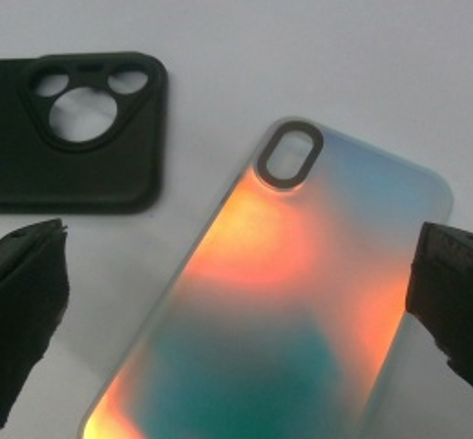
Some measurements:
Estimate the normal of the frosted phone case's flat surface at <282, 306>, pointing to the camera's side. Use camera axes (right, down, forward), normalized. [0.04, -0.38, -0.92]
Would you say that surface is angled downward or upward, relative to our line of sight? Upward
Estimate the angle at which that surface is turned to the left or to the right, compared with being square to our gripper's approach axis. To the left by 4 degrees
